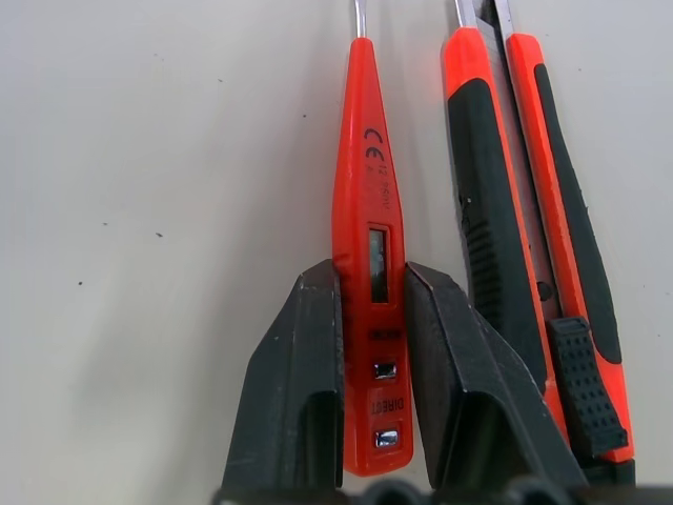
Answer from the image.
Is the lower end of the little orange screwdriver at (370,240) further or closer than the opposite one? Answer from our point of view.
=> closer
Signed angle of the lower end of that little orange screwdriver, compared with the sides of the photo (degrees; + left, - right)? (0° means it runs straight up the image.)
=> -3
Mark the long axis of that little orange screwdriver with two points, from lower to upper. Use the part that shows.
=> (383,474) and (357,0)
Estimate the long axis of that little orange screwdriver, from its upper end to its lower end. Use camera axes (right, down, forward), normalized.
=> (0.03, 0.98, -0.21)
